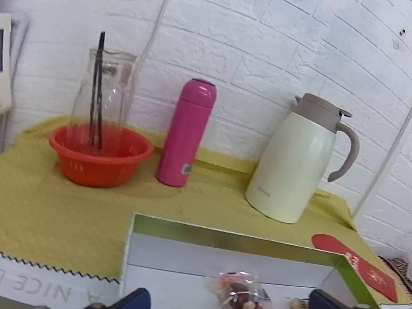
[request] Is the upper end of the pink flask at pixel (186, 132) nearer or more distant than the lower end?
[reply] Nearer.
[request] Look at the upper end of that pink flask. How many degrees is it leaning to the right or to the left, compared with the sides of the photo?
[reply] 17 degrees to the right.
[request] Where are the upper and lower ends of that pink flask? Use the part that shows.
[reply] (203, 79) and (171, 186)
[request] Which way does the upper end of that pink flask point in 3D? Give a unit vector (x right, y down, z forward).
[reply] [0.28, -0.92, -0.25]
